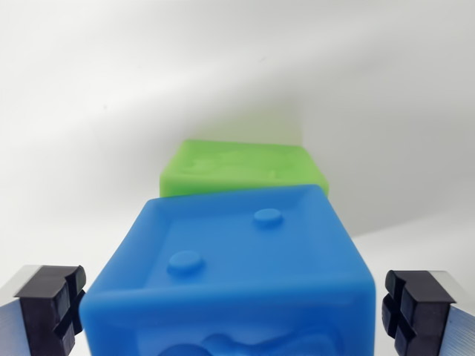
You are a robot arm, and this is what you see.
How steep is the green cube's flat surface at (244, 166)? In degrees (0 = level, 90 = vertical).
90 degrees
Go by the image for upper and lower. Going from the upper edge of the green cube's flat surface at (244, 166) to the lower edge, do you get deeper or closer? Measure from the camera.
Closer
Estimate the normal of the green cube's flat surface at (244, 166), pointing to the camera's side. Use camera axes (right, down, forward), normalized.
[0.04, -0.96, -0.29]
